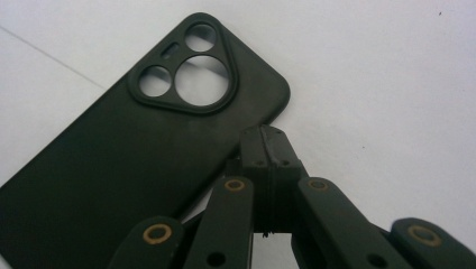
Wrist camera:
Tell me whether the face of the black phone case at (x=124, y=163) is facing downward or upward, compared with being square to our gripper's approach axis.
Up
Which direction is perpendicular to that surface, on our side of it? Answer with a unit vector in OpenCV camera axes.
[0.02, -0.15, -0.99]
